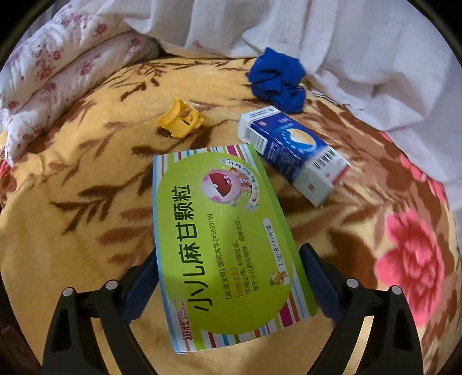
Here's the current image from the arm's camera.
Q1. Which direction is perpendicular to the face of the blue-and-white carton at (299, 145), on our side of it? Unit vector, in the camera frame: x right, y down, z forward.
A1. (0.05, -0.56, -0.82)

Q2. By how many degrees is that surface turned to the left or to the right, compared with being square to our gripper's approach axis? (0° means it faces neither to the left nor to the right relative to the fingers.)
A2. right by 5 deg

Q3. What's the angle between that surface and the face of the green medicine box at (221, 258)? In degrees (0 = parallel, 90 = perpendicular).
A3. 4 deg

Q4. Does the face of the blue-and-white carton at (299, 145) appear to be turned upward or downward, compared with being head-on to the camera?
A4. up

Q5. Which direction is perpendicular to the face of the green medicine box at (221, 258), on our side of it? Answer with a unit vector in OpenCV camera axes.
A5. (0.12, -0.59, -0.80)

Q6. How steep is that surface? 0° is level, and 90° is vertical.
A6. 5 deg

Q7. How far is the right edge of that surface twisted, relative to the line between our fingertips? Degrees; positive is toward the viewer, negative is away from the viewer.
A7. -7

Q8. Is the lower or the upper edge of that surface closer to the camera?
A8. lower

